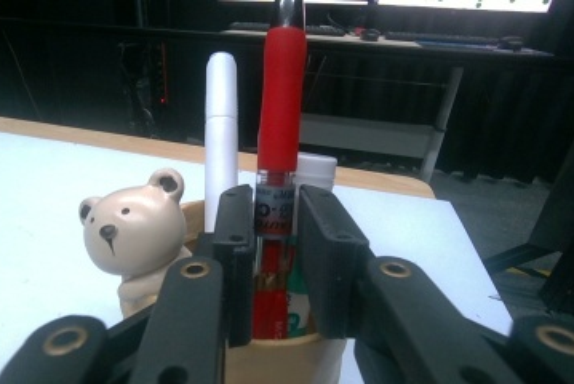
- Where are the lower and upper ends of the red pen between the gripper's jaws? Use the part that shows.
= 268,339 and 288,0
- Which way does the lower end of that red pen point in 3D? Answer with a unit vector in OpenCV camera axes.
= (-0.06, 1.00, 0.07)
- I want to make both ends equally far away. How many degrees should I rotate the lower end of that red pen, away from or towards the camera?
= Turn it towards the camera by 2 degrees
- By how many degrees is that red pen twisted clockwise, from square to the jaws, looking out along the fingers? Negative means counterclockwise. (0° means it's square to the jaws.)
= 3
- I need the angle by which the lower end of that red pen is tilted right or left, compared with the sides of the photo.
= Left by 3 degrees
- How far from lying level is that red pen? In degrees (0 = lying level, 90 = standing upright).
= 67 degrees
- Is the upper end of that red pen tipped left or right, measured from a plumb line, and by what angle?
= Left by 3 degrees
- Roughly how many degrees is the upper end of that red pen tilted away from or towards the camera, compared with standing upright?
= Away from the camera by 23 degrees
